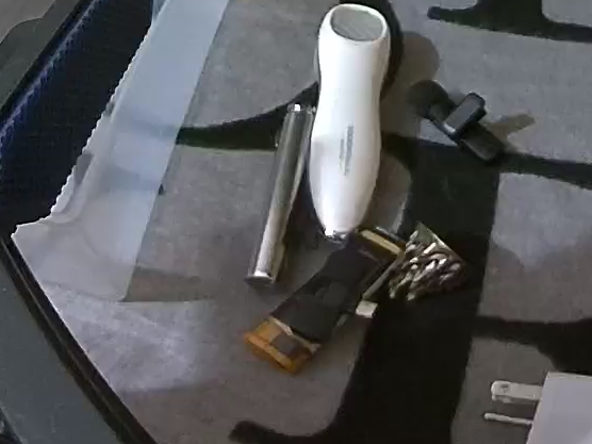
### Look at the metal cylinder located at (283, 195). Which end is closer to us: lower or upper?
Lower

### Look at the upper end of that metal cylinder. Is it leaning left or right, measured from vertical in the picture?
Right

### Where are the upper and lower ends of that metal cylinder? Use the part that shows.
(303, 104) and (264, 284)

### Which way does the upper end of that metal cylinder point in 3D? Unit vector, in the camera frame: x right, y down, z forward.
(0.17, -0.86, 0.49)

